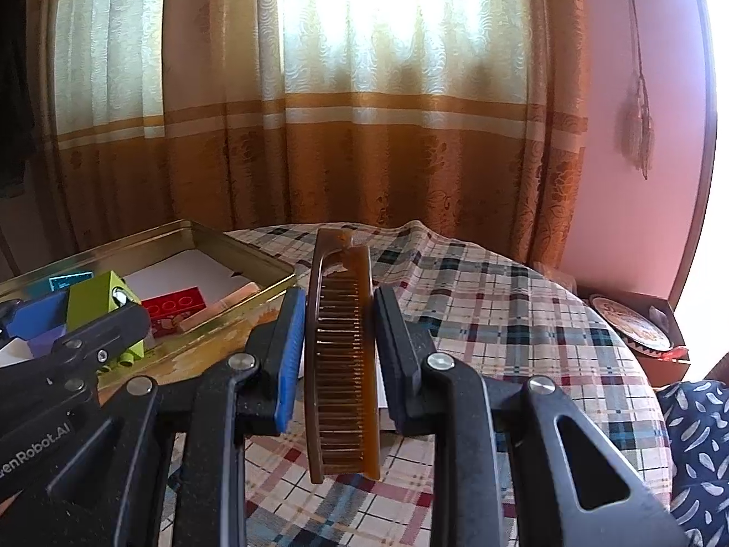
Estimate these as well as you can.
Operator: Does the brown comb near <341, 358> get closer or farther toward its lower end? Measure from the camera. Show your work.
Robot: Ends: lower <343, 483>; upper <338, 230>
Axis, upper to lower (right, down, forward): (0.06, 0.87, -0.49)
Result: closer
